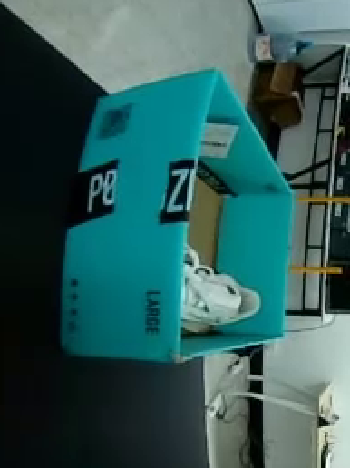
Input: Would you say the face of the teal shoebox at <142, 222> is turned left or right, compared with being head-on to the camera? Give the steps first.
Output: Normal (right, down, forward): (-0.51, -0.20, -0.84)
Result: Left
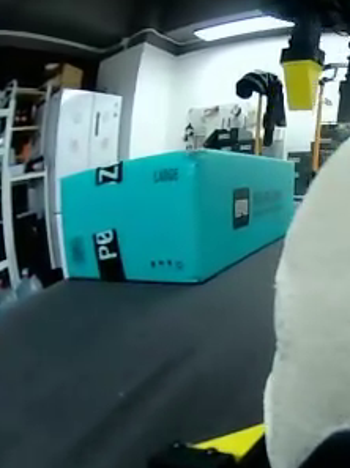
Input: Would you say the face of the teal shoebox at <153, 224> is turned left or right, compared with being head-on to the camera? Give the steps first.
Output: Normal (right, down, forward): (-0.56, 0.19, -0.81)
Result: Left
